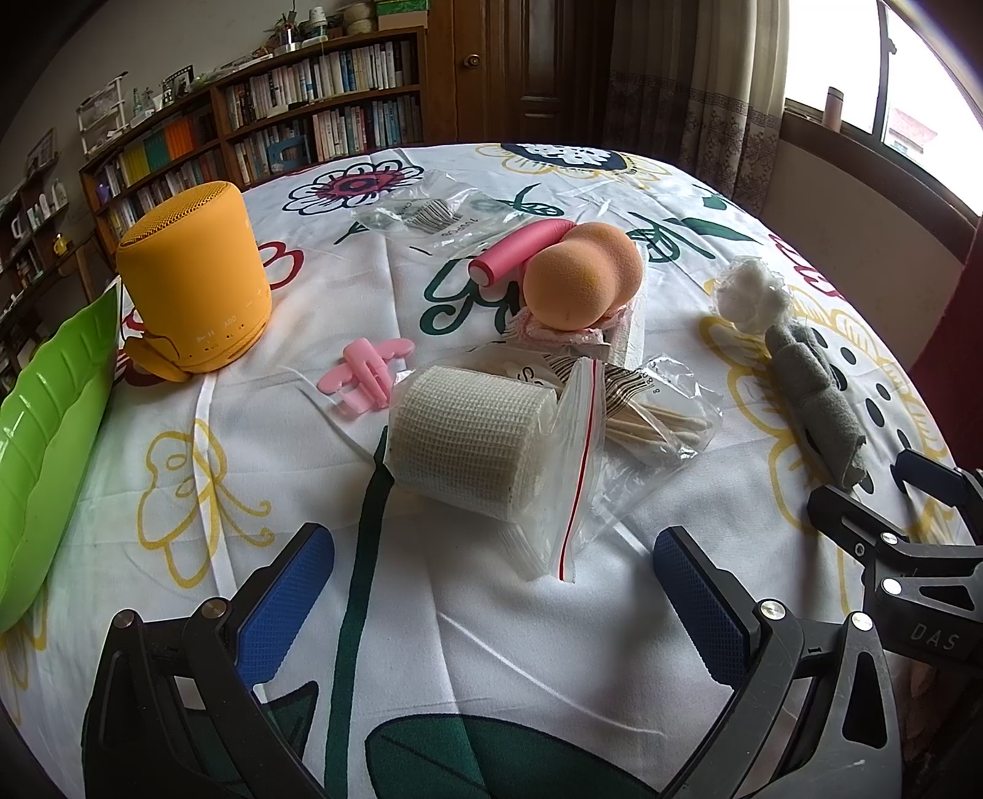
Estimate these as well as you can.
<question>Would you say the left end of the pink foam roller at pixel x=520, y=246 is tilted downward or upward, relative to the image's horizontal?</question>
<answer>down</answer>
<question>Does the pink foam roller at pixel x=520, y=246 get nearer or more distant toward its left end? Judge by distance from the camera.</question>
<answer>nearer</answer>
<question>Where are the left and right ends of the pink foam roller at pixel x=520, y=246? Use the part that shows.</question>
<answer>x=470, y=277 and x=571, y=217</answer>
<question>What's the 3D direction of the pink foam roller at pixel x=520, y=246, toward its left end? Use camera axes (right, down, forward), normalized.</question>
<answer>[-0.64, 0.61, -0.46]</answer>
